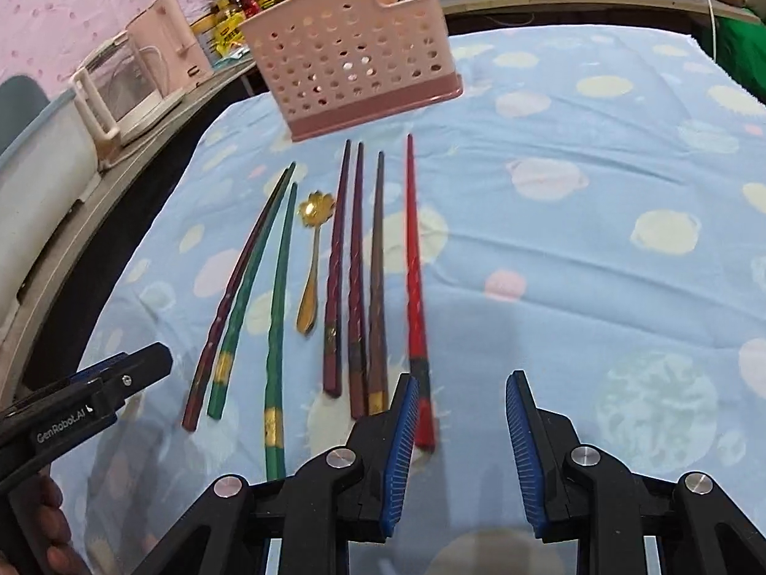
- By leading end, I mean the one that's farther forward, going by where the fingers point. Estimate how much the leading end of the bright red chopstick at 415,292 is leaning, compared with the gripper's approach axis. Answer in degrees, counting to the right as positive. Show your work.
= Ends: upper 409,133; lower 427,450
Axis, lower to upper (right, down, forward): (0.01, -0.77, 0.64)
Fingers: (0.20, -0.24, 0.95)
Result: -9
